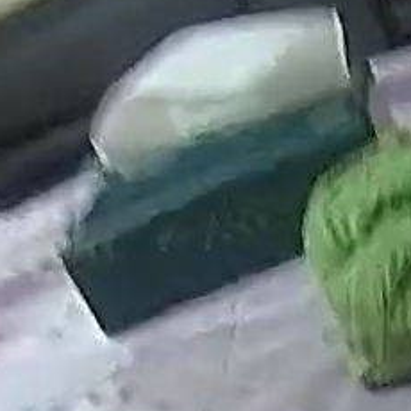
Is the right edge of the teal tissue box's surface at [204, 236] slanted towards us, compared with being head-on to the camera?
Yep
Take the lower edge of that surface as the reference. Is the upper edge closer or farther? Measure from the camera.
Closer
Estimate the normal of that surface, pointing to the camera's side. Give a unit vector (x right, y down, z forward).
(-0.16, 0.31, -0.94)
